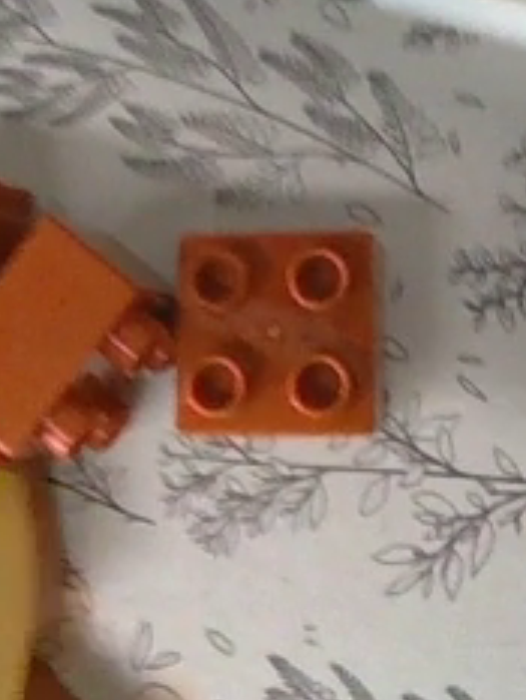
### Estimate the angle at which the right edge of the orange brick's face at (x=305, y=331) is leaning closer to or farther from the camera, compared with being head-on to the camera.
7° closer.

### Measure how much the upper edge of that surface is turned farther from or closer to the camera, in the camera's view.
3° farther.

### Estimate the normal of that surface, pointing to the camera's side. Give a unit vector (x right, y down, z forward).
x=-0.16, y=-0.04, z=-0.99

